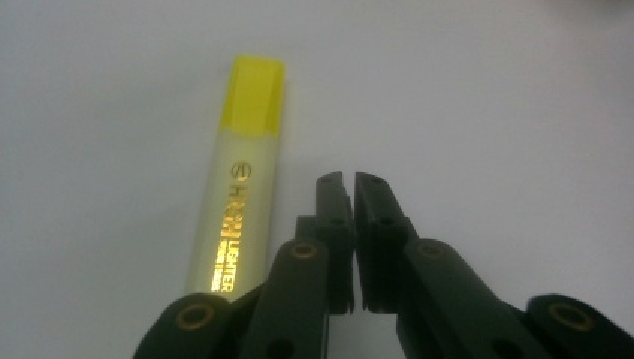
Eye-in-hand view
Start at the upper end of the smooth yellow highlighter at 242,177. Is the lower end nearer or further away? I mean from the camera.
nearer
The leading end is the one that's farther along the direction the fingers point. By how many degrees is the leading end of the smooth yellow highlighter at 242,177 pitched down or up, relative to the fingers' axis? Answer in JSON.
{"direction": "up", "degrees": 53}
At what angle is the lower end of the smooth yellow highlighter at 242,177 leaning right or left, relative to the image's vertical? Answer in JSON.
{"direction": "left", "degrees": 6}
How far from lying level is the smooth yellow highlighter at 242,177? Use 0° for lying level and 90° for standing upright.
4 deg
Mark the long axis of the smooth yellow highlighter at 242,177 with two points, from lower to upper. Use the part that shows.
228,299 and 256,55
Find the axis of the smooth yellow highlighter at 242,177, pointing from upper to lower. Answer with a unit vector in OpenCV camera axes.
x=-0.03, y=0.94, z=-0.33
